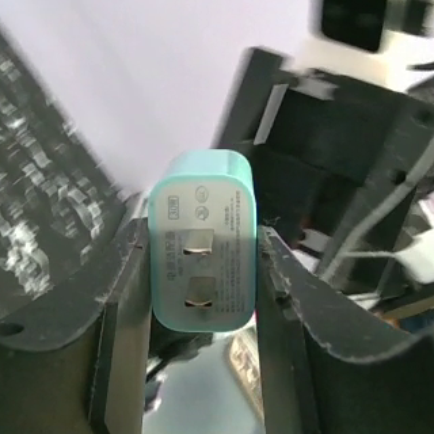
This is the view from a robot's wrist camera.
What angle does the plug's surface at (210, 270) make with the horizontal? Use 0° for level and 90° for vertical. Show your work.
Normal (right, down, forward): (-0.07, 0.21, -0.97)
Up: (0.87, -0.37, -0.33)
Result: 79°

